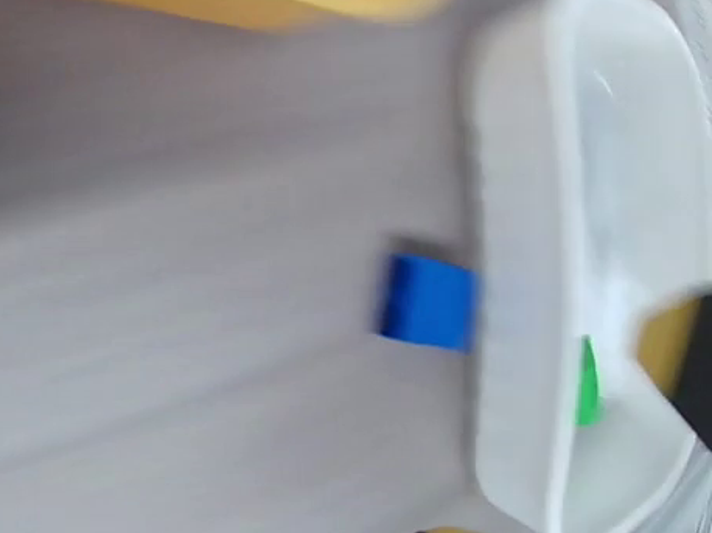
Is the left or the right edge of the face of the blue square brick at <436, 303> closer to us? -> Left
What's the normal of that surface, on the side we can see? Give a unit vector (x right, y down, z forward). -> (0.59, 0.09, -0.80)
